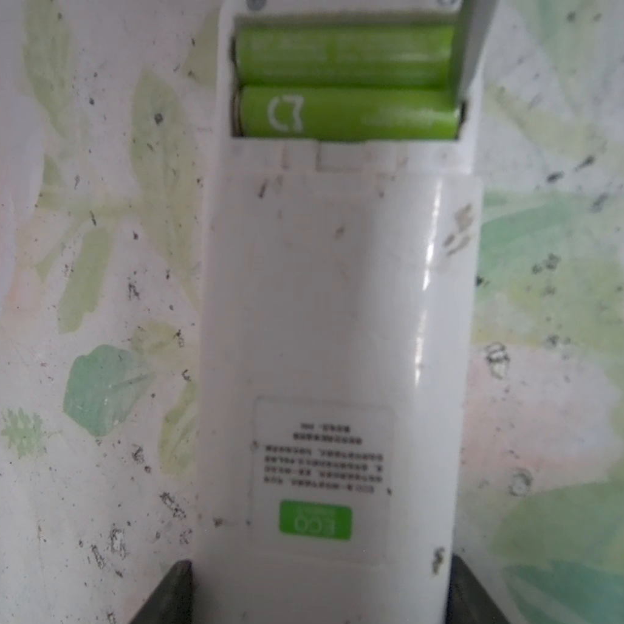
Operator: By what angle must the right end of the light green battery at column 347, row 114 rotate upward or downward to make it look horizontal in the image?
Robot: Turn it up by 1°.
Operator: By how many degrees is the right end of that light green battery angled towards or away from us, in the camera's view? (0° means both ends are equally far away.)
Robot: Towards by 5°.
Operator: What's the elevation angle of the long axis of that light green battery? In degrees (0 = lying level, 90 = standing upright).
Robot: 19°.
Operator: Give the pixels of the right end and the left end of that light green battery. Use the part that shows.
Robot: column 460, row 116 and column 238, row 112
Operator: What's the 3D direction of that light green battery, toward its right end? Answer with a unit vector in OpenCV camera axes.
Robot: x=0.99, y=0.07, z=-0.15
